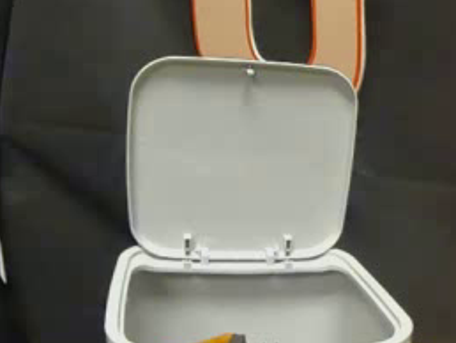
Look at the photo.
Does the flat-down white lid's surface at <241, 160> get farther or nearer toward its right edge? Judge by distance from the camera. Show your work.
Normal (right, down, forward): (0.14, 0.35, -0.93)
Result: Farther

